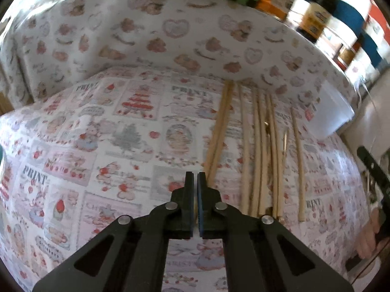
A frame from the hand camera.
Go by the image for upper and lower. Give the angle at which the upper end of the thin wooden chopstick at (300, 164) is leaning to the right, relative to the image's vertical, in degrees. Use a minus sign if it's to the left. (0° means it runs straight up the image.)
-5
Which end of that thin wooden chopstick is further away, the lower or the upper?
upper
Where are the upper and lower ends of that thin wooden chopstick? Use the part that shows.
(290, 107) and (300, 221)
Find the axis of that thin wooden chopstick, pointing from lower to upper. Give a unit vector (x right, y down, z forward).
(0.34, -0.73, 0.59)
